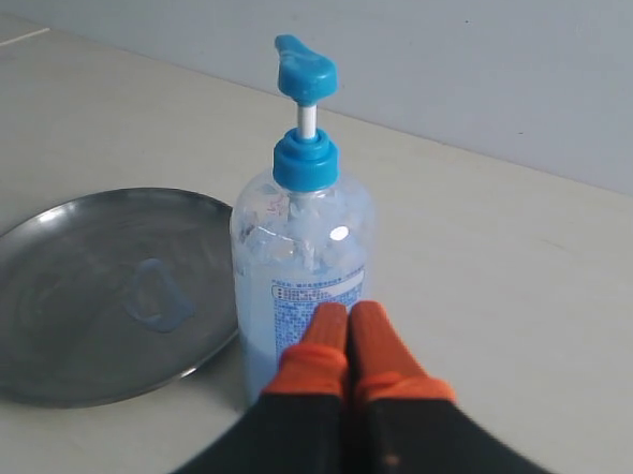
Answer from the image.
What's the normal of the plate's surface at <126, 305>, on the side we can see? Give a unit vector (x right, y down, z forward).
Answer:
[0.03, -0.74, -0.67]
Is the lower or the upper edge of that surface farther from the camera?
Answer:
Upper
